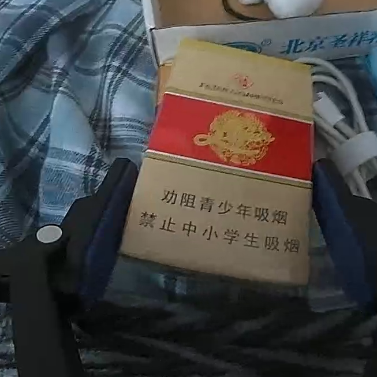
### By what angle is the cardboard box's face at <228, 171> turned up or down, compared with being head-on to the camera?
25 deg up.

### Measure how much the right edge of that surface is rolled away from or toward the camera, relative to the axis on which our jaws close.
6 deg away.

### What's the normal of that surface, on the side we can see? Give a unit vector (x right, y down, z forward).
[0.03, -0.38, -0.93]

